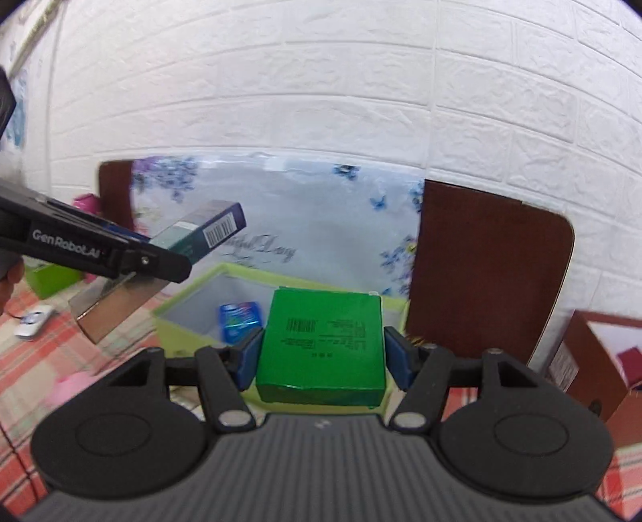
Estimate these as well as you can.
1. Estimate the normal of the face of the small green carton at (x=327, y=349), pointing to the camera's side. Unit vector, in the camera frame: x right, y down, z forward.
[0.02, -0.71, -0.70]
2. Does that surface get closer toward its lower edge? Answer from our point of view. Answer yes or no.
yes
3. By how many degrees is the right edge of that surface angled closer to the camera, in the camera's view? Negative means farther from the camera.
-2
